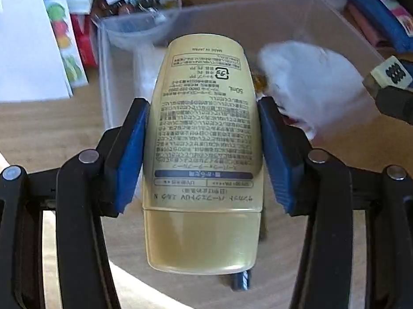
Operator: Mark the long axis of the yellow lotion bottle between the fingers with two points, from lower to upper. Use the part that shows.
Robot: 204,274 and 205,34
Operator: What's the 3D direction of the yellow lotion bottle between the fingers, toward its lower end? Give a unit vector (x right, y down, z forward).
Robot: [0.00, 0.98, -0.19]
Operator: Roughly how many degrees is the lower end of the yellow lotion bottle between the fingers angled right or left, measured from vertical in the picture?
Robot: 0°
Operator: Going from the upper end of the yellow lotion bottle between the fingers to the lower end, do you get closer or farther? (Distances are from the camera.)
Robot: closer
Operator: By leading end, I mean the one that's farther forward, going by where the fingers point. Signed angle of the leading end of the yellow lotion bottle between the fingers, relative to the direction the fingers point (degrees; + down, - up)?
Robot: -39
